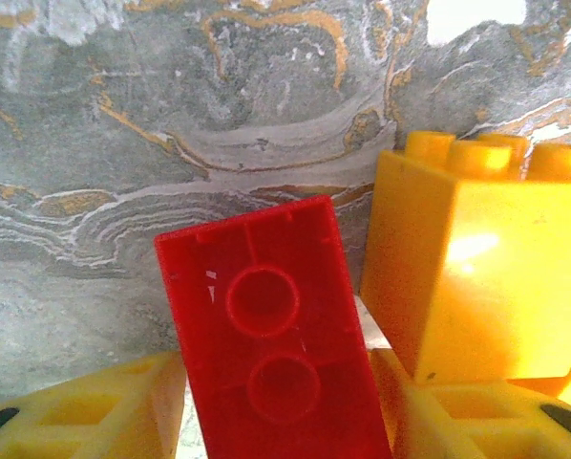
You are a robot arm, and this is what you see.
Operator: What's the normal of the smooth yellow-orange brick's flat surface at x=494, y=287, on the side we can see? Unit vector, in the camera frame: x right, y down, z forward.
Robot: x=0.11, y=0.33, z=-0.94
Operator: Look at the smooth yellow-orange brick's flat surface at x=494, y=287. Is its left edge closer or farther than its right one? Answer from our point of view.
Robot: Closer.
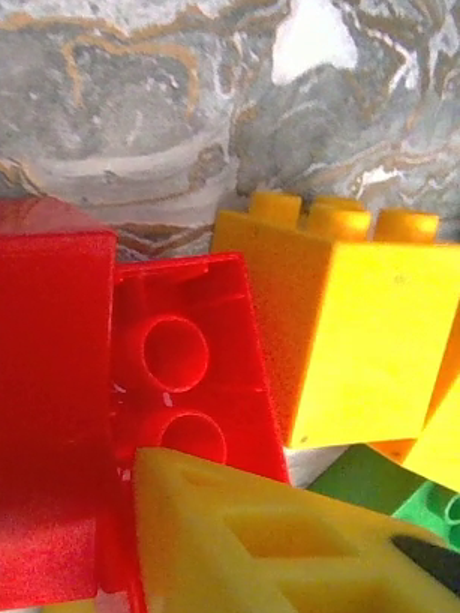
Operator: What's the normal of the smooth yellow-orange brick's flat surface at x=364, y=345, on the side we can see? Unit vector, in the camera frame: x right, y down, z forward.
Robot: x=0.58, y=0.31, z=-0.75
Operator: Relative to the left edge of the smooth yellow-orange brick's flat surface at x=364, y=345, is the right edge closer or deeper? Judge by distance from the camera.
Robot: Deeper.
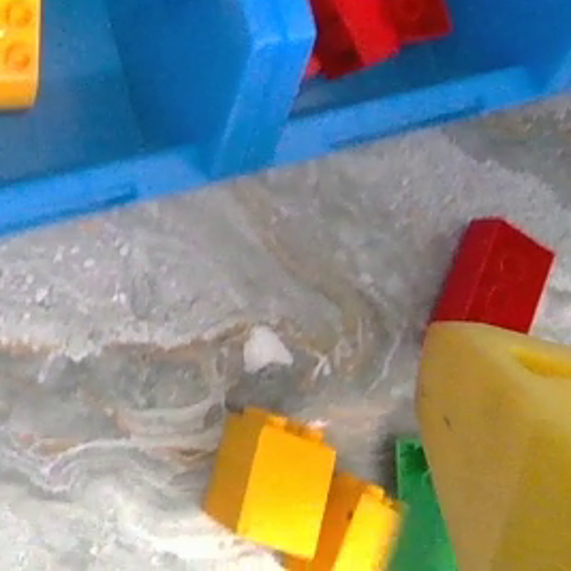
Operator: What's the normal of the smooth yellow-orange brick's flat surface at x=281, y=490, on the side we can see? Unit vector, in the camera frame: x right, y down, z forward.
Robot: x=0.45, y=-0.01, z=-0.90
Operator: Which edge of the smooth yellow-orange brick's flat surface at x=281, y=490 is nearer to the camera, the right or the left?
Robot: The left edge.
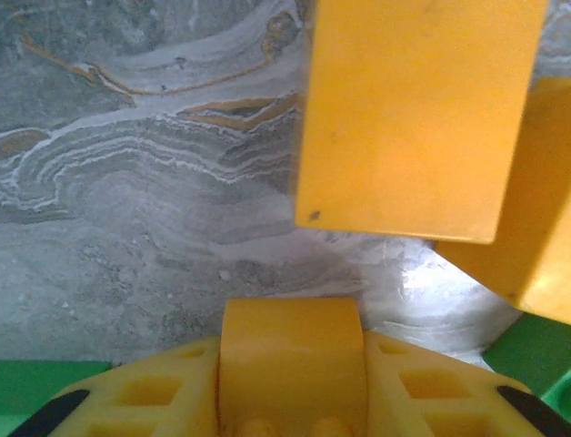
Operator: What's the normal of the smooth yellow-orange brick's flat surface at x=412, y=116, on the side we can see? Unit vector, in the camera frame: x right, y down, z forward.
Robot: x=0.01, y=0.20, z=-0.98
